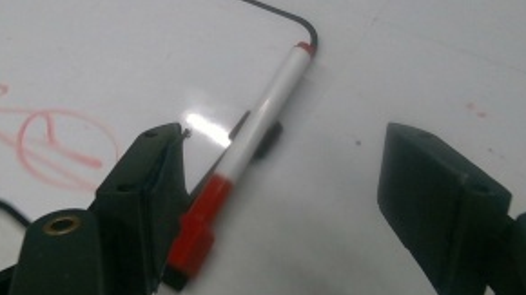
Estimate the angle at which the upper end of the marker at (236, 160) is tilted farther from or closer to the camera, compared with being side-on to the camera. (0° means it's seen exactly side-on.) 27° farther.
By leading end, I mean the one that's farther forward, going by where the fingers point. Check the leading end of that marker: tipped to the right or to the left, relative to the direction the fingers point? Right.
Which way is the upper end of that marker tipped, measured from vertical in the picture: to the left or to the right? Right.
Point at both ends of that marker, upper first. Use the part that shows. (306, 43) and (164, 282)
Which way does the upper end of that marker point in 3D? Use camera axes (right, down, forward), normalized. (0.44, -0.77, 0.46)
